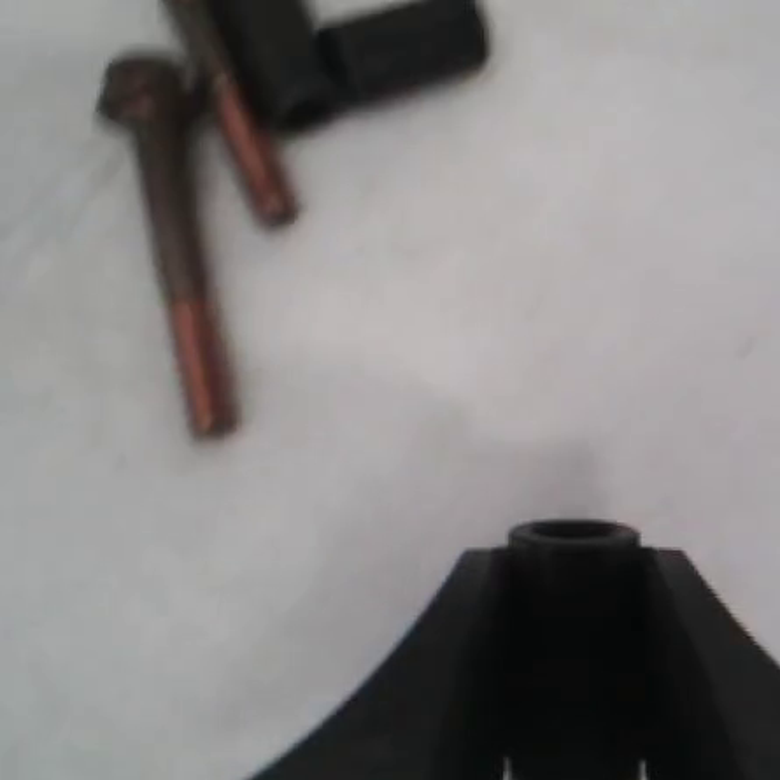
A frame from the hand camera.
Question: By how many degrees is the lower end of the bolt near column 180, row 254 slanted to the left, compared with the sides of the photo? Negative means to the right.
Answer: -11

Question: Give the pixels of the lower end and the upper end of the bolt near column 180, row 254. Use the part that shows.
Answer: column 215, row 436 and column 142, row 54

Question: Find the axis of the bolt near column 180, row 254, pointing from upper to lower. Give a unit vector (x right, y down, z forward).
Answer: x=0.18, y=0.98, z=-0.05

